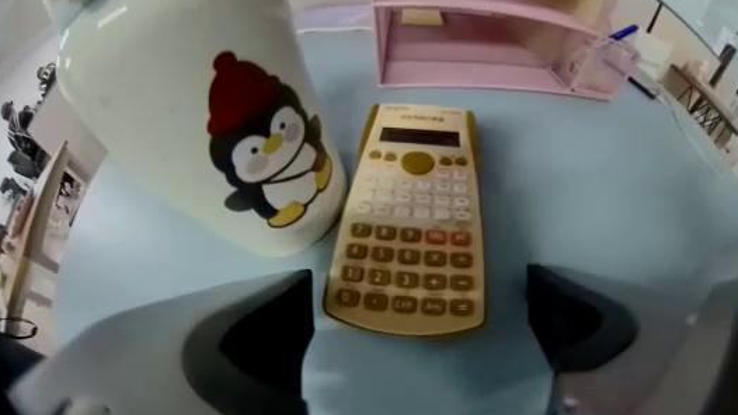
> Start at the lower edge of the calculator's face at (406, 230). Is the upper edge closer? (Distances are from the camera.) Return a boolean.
False
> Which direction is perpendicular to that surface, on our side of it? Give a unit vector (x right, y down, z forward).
x=-0.17, y=-0.45, z=-0.87
